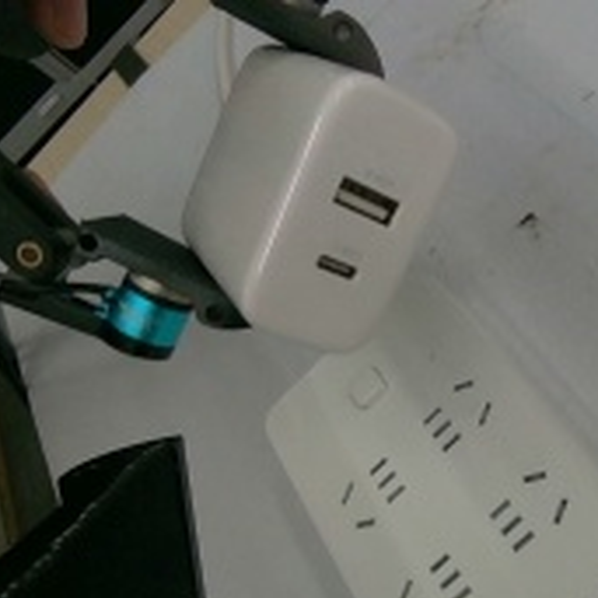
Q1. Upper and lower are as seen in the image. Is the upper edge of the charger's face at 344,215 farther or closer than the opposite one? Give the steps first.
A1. Normal (right, down, forward): x=0.18, y=0.30, z=-0.94
Result: Closer

